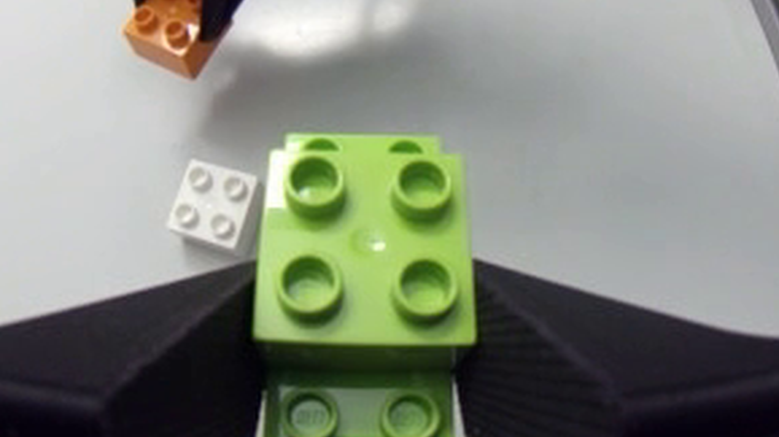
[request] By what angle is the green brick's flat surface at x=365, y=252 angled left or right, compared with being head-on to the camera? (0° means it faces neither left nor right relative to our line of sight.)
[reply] 0°
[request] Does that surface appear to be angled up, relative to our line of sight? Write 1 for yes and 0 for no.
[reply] 1
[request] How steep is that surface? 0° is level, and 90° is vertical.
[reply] 9°
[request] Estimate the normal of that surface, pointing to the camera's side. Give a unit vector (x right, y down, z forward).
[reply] [0.04, -0.39, -0.92]
